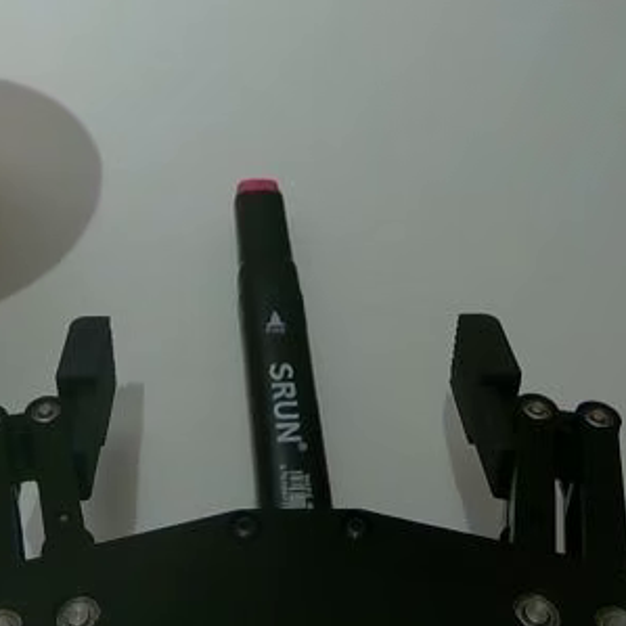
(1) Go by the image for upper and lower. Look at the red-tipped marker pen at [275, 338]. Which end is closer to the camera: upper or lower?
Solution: the lower end
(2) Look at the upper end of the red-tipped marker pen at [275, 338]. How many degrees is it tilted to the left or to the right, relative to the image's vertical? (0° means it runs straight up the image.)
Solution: 5 degrees to the left
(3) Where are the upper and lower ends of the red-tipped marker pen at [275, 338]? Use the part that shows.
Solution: [261, 177] and [291, 511]
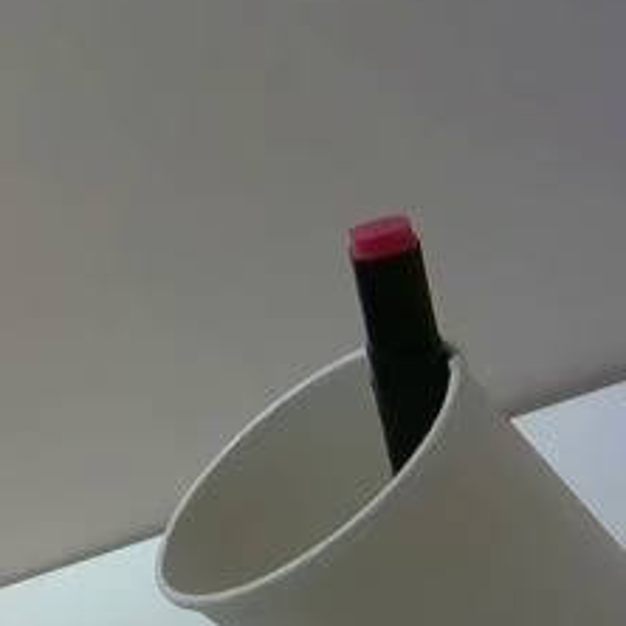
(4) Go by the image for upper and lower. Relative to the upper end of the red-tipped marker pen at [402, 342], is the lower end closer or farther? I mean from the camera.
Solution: farther
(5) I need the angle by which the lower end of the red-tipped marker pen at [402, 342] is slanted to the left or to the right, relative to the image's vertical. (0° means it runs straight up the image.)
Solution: 9 degrees to the right
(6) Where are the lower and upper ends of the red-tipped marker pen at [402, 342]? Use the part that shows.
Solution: [422, 467] and [382, 218]
